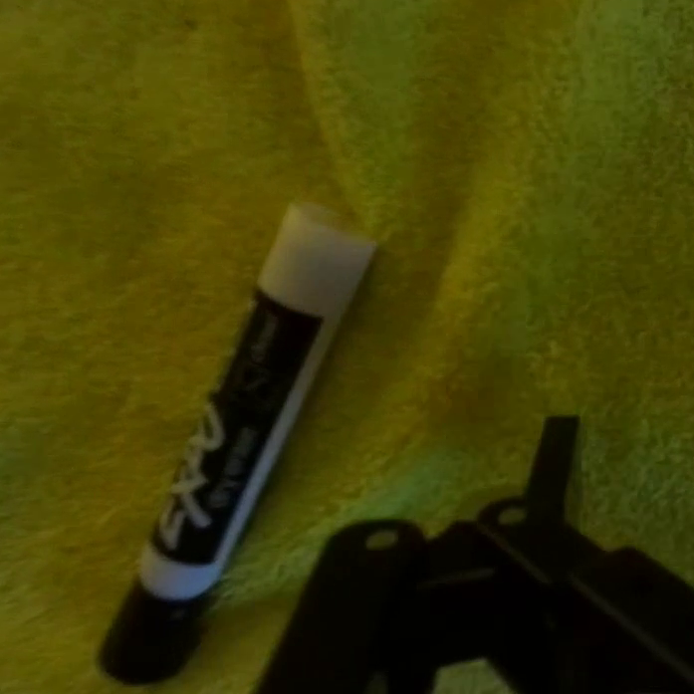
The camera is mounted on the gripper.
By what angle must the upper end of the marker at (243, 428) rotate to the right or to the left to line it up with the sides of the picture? Turn it left by 24°
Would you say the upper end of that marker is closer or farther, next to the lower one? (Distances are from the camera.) Closer
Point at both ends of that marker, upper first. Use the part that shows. (338, 214) and (130, 683)
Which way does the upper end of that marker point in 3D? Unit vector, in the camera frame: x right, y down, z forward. x=0.37, y=-0.87, z=-0.31
